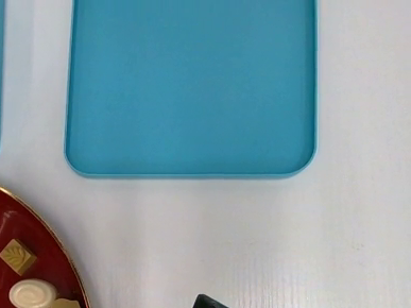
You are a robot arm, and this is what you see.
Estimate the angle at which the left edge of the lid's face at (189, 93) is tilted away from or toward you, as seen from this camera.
2 degrees toward me
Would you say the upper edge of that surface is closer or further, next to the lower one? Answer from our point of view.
further
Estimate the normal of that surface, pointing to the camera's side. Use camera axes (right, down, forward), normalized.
x=0.08, y=-0.33, z=-0.94
